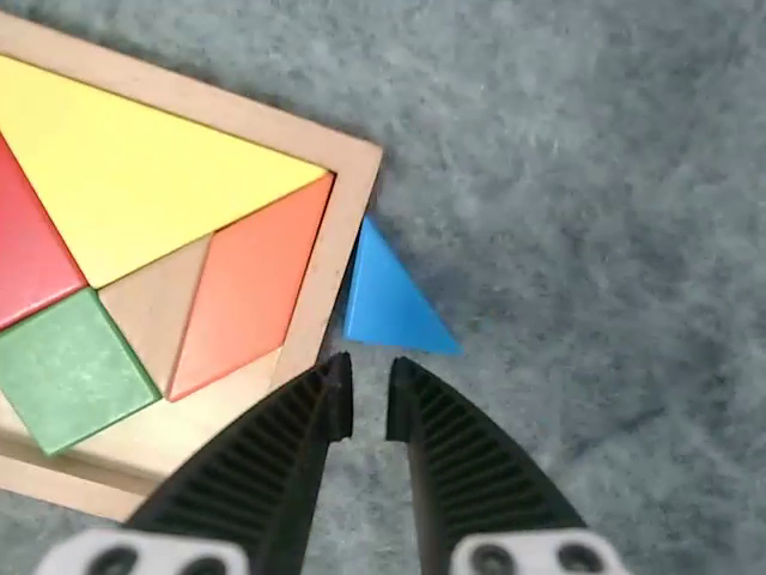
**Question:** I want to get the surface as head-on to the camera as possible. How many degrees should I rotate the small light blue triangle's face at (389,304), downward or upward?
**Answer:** turn it 10° up

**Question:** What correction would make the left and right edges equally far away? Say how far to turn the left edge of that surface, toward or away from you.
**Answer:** turn it 4° away from me

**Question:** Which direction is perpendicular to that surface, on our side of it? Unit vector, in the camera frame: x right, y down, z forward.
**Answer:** (0.05, 0.14, -0.99)

